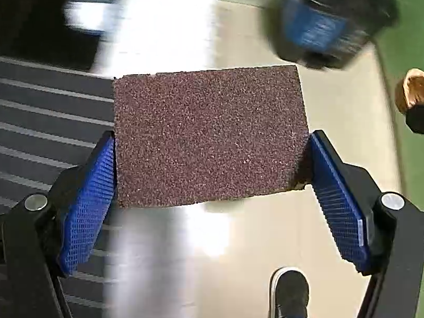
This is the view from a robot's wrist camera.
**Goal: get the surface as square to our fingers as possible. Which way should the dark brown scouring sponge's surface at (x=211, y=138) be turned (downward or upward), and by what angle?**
Turn it 37° down

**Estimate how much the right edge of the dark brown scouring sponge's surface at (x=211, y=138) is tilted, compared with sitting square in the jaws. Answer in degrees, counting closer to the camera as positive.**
-4

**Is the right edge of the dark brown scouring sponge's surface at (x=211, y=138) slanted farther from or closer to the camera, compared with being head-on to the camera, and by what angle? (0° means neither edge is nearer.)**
4° farther

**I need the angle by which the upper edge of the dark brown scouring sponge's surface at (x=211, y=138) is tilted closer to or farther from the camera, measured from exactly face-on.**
7° farther

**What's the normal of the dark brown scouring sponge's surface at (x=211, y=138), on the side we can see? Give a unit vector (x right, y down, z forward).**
(0.08, -0.07, -0.99)

